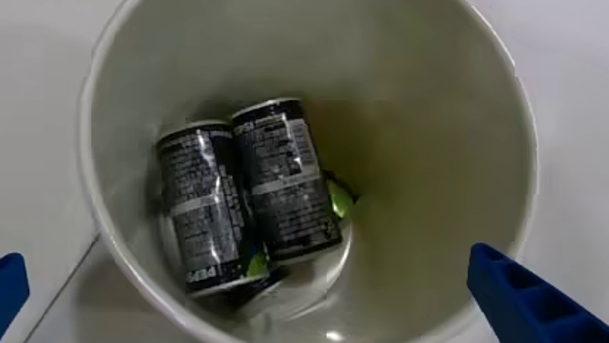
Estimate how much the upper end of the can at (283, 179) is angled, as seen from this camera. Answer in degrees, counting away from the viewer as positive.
11
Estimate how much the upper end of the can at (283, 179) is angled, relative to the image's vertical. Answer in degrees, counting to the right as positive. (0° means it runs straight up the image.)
-15
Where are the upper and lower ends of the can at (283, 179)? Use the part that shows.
(262, 102) and (305, 259)
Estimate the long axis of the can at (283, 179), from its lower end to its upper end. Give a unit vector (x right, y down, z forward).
(-0.27, -0.94, 0.19)
